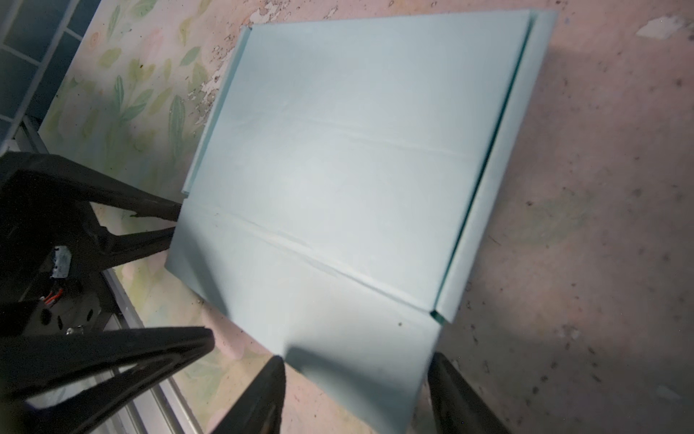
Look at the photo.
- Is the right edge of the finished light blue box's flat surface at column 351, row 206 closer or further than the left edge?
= closer
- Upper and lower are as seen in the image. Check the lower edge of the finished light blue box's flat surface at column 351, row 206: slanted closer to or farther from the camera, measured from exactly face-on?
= closer
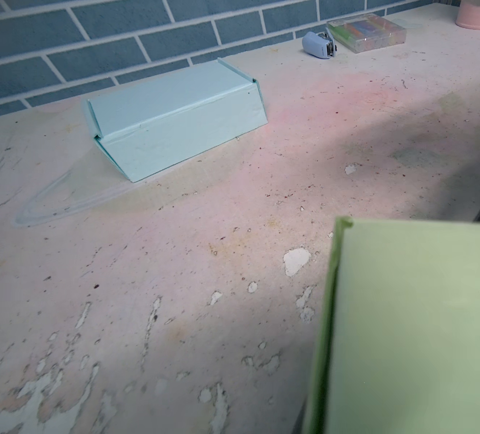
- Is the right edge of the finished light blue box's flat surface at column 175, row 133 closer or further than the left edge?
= further
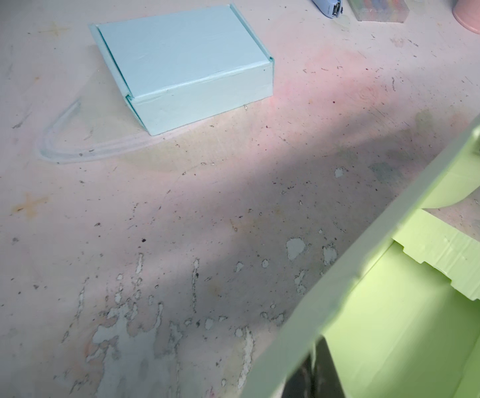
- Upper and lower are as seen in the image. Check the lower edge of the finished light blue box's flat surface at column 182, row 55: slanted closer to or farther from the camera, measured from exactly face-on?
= closer
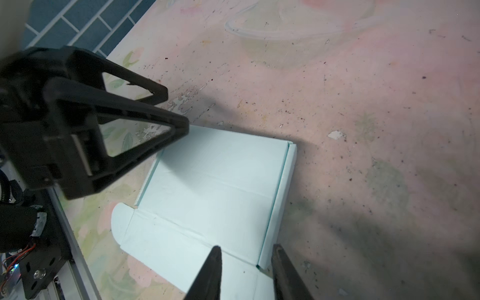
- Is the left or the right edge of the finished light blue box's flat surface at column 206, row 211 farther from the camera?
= left
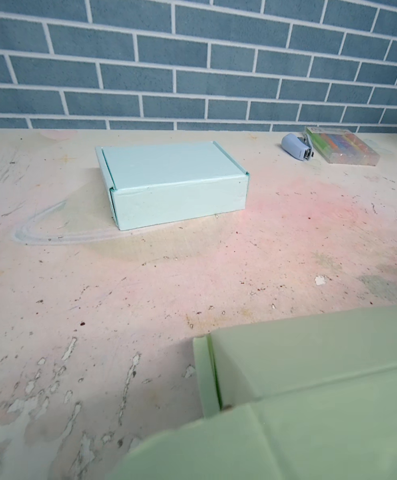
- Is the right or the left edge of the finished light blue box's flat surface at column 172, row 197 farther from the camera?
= right
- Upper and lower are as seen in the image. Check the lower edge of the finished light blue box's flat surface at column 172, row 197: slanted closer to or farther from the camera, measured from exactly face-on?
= farther
